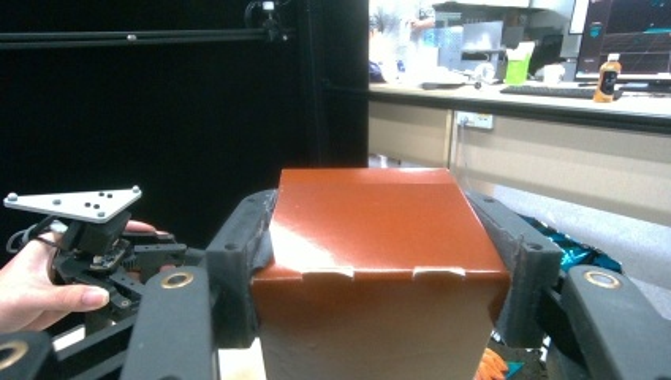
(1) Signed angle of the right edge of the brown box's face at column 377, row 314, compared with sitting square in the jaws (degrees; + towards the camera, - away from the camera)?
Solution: -1
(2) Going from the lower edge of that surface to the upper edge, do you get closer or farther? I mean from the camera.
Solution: Closer
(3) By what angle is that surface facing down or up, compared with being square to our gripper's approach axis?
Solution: 11° down
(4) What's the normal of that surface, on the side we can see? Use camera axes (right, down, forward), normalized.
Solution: [0.03, 0.48, -0.88]
